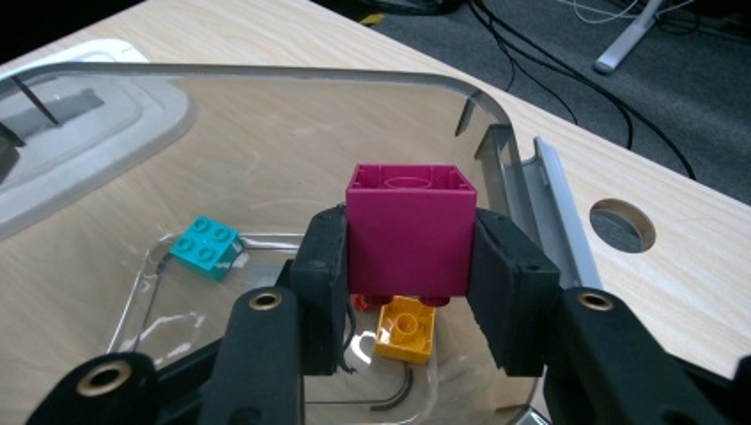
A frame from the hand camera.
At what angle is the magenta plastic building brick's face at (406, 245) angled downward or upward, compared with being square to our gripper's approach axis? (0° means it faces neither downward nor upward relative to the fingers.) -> up by 1 deg
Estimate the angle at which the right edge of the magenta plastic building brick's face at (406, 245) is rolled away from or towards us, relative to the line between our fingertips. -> towards by 3 deg
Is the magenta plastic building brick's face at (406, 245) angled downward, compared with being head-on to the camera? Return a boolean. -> true
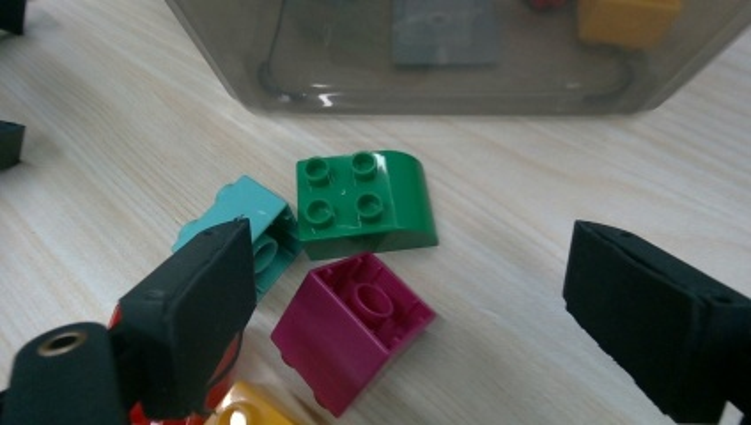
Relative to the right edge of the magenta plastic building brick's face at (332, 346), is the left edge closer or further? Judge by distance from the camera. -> further
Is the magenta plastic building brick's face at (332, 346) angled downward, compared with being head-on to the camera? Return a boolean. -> true
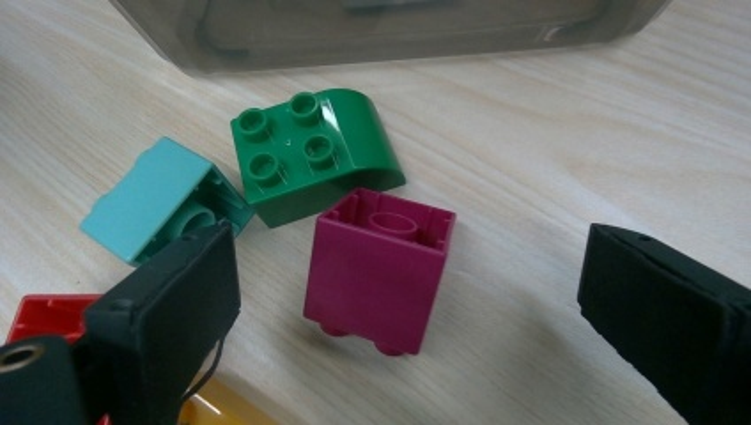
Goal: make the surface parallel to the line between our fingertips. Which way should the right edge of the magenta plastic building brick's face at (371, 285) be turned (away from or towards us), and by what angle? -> turn it away from us by 12 deg
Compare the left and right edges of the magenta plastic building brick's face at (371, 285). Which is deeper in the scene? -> left
